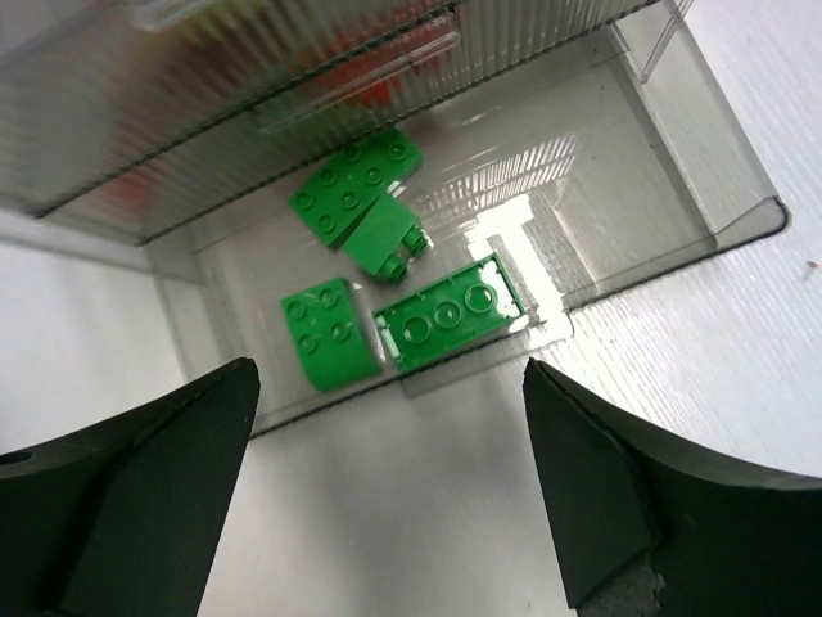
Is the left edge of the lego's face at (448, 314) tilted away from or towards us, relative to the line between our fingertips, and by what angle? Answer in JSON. {"direction": "away", "degrees": 10}
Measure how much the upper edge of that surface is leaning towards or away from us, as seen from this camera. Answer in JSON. {"direction": "away", "degrees": 5}
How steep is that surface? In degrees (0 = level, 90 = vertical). 1°
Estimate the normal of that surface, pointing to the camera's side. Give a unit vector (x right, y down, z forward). [-0.17, -0.11, -0.98]
